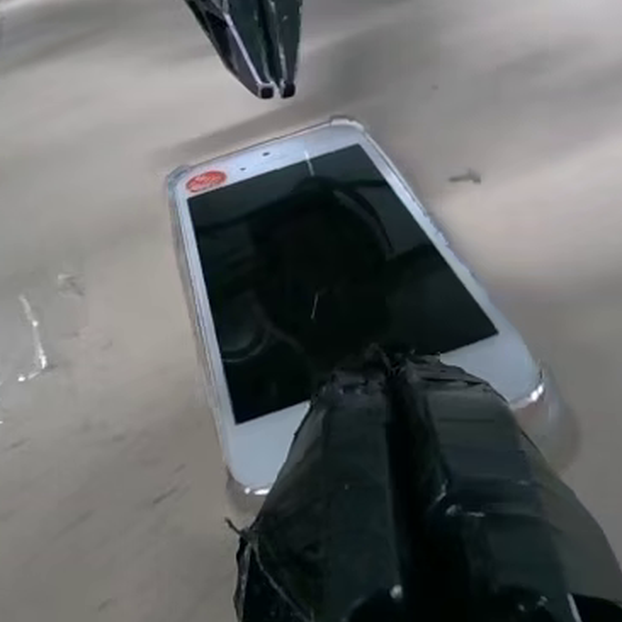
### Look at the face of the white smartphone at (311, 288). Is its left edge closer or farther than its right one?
Farther.

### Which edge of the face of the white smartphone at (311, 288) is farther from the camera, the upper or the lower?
The upper edge.

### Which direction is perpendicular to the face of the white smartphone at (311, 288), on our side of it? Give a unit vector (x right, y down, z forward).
[-0.19, -0.69, -0.70]

